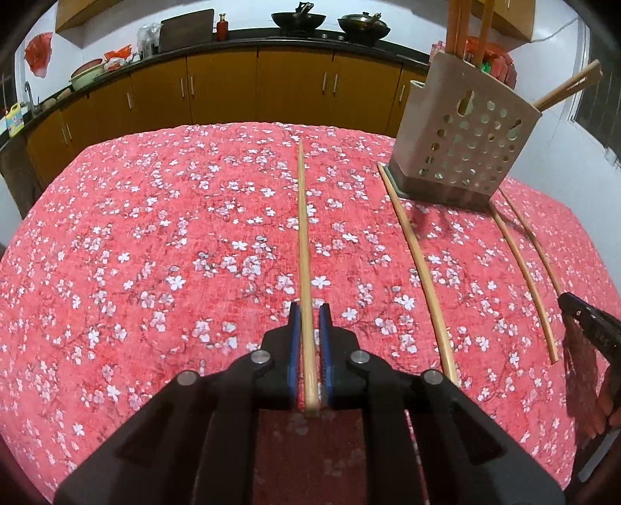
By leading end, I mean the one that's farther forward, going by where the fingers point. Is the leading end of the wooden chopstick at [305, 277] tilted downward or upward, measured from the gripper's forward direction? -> up
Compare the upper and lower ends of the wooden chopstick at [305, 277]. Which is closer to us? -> lower
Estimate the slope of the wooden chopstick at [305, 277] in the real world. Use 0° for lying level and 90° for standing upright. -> 3 deg
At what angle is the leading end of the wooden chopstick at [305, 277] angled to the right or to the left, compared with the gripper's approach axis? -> left by 3 deg
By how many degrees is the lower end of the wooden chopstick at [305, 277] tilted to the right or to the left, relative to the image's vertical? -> right by 3 deg
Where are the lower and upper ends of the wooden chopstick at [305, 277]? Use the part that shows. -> [312, 415] and [299, 138]
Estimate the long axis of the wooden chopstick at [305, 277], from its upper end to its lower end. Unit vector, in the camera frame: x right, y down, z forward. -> x=0.05, y=0.75, z=-0.66
